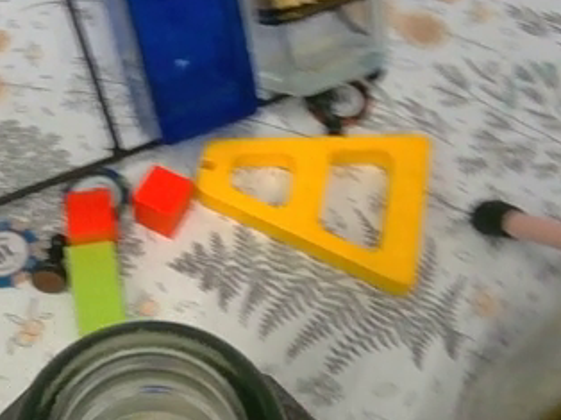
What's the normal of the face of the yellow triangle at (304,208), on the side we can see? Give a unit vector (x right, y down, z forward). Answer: x=0.12, y=-0.51, z=-0.85
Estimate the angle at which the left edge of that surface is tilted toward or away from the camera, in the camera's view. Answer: Toward the camera by 10°.
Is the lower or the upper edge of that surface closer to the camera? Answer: The lower edge.
